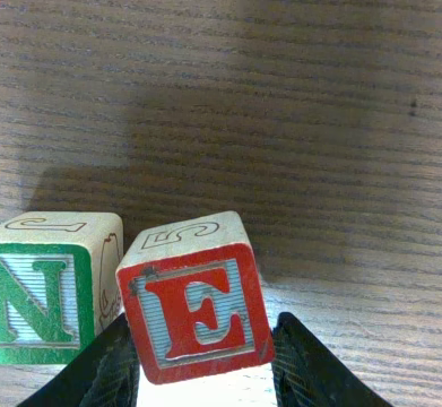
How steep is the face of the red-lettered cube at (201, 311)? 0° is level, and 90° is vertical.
5 deg
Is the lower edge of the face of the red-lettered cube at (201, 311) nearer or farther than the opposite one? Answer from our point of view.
Farther
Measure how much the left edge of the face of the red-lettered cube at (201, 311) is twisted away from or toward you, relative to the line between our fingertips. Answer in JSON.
{"direction": "none", "degrees": 0}
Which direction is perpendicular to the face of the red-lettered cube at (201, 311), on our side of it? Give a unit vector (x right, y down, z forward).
x=0.05, y=0.11, z=-0.99
